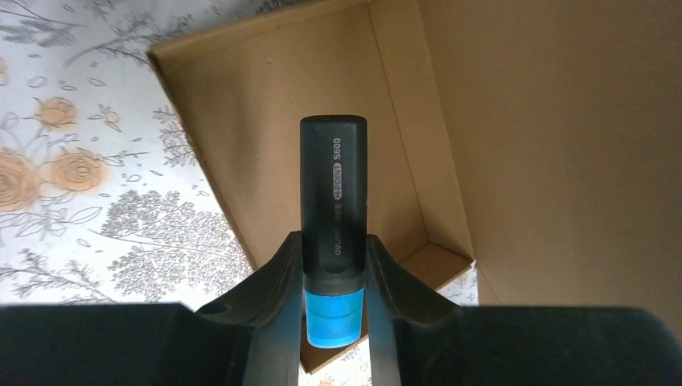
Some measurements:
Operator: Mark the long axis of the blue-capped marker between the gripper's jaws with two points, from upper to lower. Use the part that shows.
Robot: [335, 116] and [334, 347]
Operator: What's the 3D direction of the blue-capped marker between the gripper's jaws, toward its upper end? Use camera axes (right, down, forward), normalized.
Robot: [0.01, -0.98, -0.18]
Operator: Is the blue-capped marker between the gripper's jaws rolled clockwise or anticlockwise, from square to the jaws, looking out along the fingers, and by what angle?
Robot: clockwise by 1°
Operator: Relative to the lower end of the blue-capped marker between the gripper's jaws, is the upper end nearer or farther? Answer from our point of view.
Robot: nearer
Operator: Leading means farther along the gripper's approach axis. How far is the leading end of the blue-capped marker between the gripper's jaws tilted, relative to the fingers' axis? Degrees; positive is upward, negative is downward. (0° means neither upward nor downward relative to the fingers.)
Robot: 51
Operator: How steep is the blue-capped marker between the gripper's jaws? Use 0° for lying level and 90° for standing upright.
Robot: 2°
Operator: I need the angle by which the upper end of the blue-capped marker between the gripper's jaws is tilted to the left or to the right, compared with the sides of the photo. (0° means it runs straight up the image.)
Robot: 0°
